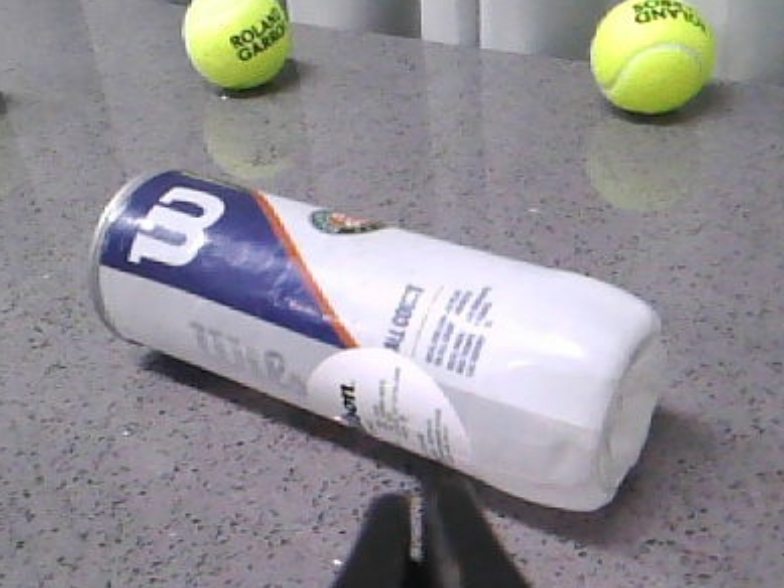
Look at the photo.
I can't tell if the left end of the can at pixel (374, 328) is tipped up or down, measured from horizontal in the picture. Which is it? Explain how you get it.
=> Ends: left (97, 226); right (647, 428)
Result: Up.
